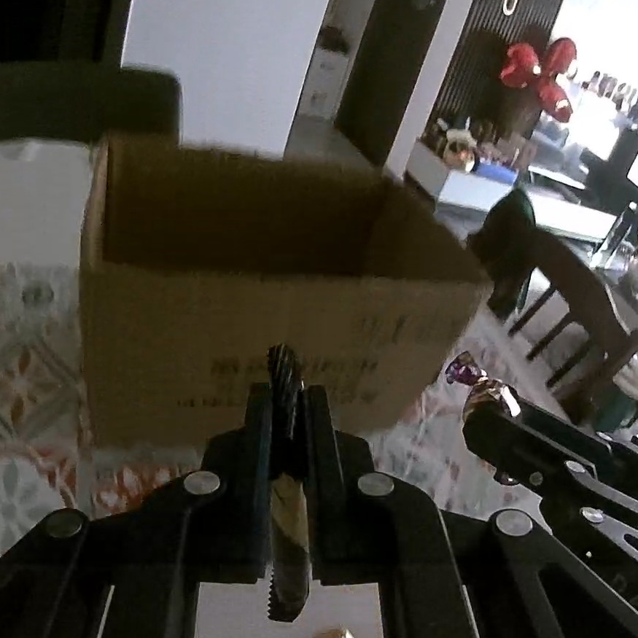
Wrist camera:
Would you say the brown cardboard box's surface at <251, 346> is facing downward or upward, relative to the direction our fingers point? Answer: Downward
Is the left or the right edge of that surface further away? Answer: The right edge
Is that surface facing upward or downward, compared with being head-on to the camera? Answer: Downward
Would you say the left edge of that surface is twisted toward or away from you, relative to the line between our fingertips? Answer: Toward me
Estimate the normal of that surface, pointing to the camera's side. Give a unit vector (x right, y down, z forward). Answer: (0.28, 0.71, -0.64)
